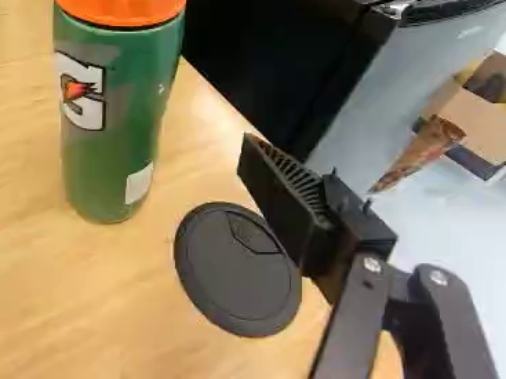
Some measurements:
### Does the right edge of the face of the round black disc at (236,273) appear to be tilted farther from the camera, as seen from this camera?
yes

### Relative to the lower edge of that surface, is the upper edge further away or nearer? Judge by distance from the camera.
further away

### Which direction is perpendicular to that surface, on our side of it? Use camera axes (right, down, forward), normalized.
[0.32, -0.55, -0.77]

